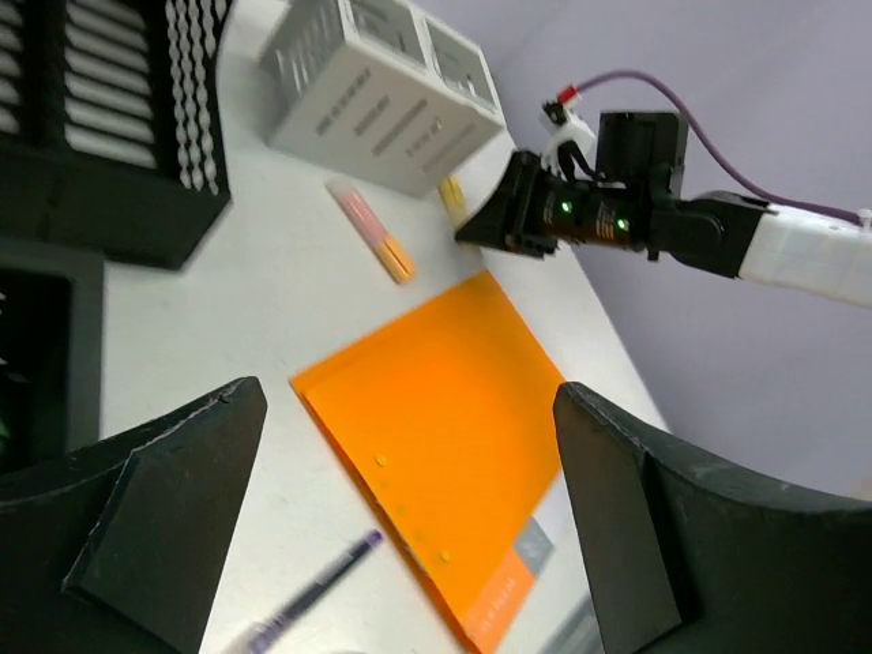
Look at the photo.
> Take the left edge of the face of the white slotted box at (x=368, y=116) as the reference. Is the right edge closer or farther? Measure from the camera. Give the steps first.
Normal (right, down, forward): (0.23, 0.89, -0.39)
Result: Farther
